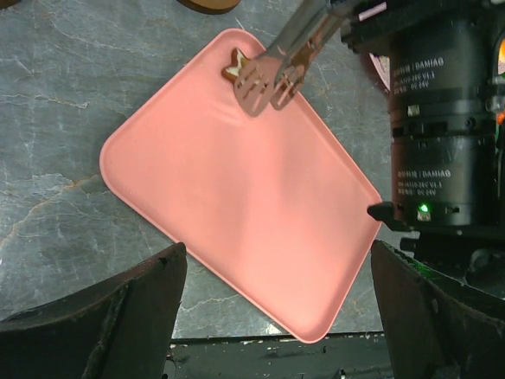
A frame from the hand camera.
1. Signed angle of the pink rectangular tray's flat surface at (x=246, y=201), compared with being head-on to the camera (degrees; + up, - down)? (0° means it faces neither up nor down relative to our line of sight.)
5
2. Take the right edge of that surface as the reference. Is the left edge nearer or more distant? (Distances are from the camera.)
nearer
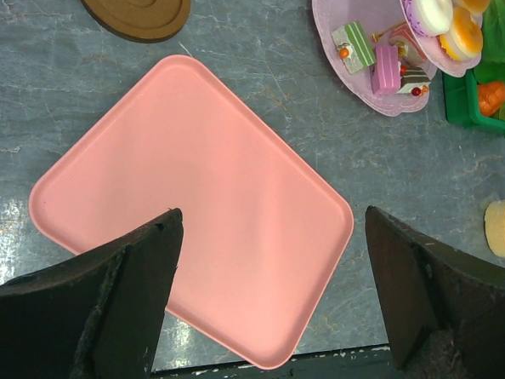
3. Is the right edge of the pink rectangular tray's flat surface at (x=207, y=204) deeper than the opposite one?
yes
